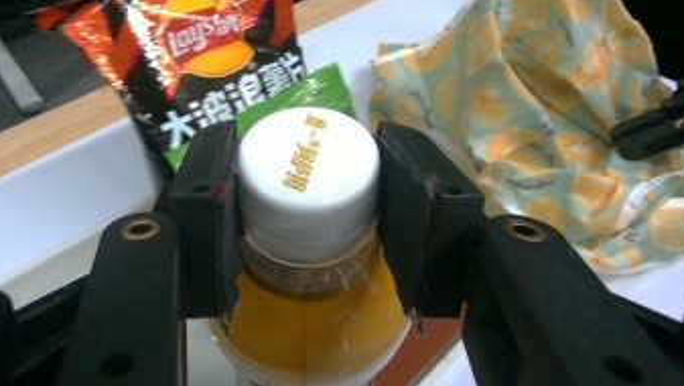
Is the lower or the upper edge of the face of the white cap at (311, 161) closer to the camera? Lower
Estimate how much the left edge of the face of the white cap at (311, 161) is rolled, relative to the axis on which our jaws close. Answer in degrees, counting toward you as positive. -1
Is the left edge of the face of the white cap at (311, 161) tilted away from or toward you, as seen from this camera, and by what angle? 4° toward
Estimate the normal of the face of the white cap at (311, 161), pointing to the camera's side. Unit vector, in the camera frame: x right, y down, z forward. x=0.11, y=-0.62, z=-0.78
